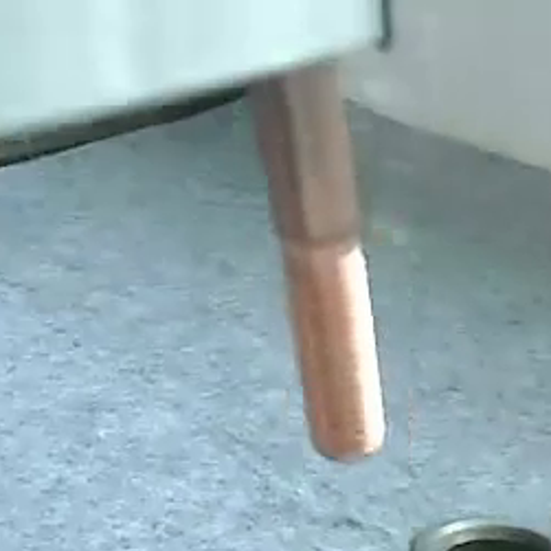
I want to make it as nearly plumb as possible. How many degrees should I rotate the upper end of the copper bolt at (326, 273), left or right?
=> turn it 1° right
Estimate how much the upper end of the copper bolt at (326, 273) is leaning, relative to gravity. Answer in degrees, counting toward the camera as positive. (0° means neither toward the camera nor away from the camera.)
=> -6
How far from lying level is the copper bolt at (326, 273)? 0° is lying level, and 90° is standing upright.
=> 84°
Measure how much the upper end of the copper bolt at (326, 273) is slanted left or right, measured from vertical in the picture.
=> 9° left
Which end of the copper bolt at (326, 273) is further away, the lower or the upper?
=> lower
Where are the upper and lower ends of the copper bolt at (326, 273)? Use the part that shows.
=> (293, 66) and (356, 458)
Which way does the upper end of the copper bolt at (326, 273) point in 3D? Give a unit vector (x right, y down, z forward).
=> x=-0.15, y=-0.94, z=-0.29
